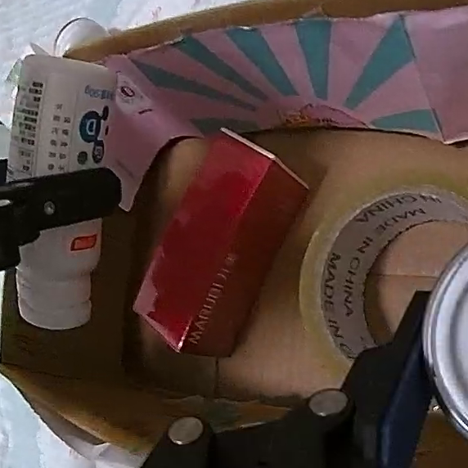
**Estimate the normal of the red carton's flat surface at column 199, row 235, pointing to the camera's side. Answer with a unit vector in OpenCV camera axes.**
[-0.57, -0.25, -0.79]

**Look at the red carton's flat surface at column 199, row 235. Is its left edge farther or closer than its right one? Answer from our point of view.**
farther

